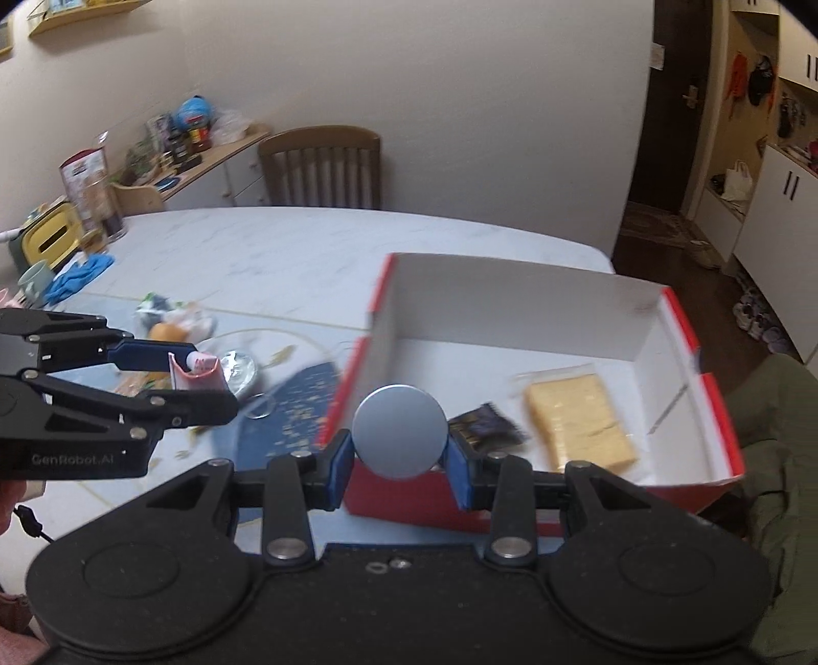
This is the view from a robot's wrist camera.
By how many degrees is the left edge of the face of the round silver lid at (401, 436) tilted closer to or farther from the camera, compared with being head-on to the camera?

0°.

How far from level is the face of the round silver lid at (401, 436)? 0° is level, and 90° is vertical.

39°.

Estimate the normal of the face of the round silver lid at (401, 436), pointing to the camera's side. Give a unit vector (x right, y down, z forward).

(0.02, -0.15, -0.99)

